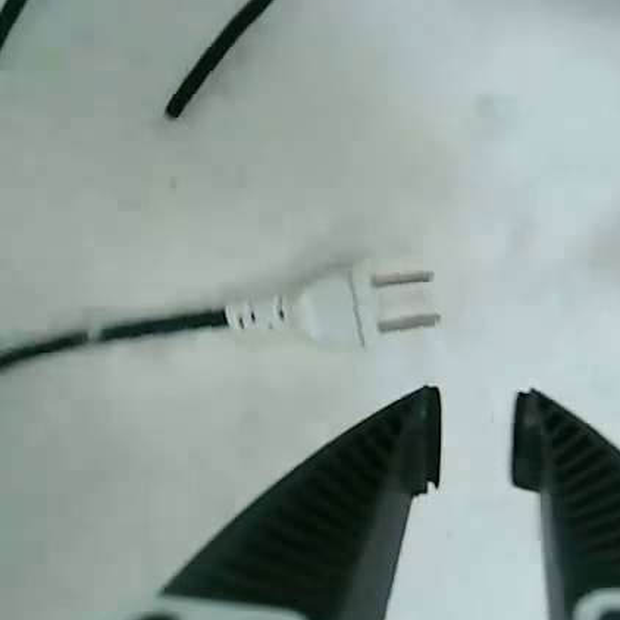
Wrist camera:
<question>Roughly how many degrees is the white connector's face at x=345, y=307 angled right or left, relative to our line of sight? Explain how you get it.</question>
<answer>Normal (right, down, forward): [-0.18, 0.23, -0.96]
Result: Left by 8°.</answer>
